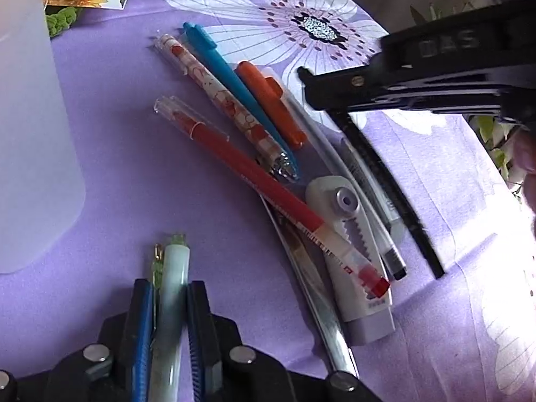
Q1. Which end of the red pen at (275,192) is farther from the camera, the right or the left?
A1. left

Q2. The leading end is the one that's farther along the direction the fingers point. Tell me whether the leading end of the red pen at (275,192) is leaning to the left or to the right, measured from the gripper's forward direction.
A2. left

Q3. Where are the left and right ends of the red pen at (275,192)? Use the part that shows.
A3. (157,100) and (385,293)

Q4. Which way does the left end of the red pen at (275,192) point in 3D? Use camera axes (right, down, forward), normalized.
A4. [-0.74, -0.63, 0.25]

